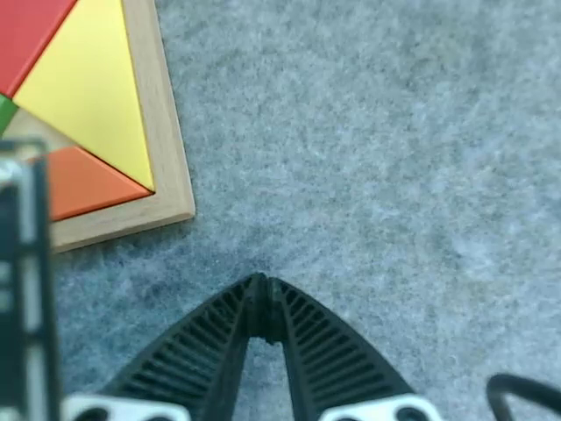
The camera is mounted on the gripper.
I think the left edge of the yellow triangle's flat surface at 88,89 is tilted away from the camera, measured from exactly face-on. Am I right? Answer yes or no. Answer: yes
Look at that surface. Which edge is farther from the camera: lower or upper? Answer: upper
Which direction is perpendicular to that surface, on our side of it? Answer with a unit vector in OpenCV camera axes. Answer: x=-0.12, y=-0.15, z=-0.98
